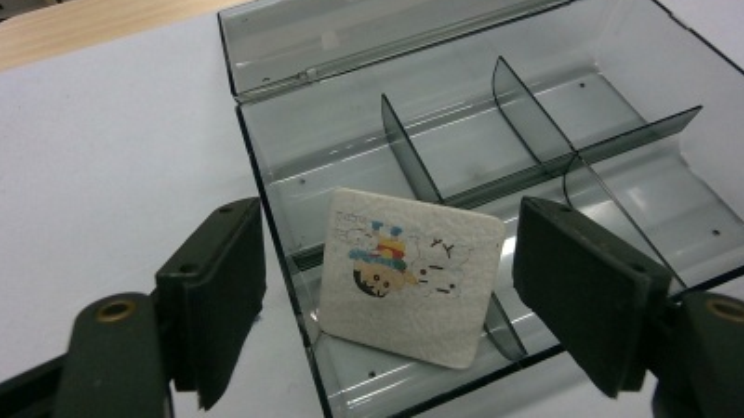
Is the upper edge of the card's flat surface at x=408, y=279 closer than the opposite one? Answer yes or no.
Yes.

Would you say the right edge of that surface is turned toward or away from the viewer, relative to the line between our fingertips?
Toward the viewer.

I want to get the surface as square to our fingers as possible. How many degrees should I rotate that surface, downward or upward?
Turn it downward by 4 degrees.

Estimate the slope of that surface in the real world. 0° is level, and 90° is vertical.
44 degrees.

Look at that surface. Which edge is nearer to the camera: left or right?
The right edge.

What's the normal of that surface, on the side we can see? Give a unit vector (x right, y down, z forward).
(-0.25, 0.26, -0.93)

